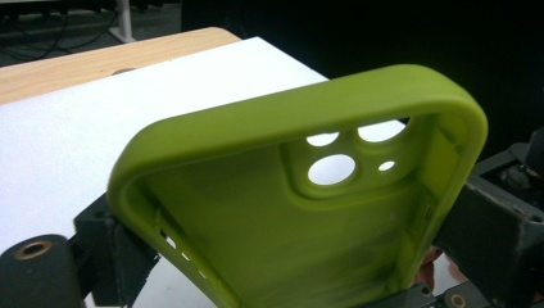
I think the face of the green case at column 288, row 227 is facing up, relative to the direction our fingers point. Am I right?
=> nope
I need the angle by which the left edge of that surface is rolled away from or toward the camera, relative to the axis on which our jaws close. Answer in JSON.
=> {"direction": "toward", "degrees": 8}
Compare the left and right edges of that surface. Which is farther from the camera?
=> the right edge
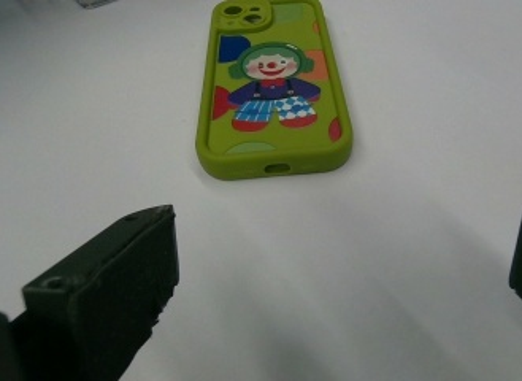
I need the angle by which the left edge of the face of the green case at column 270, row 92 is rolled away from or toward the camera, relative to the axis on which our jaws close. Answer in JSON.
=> {"direction": "away", "degrees": 2}
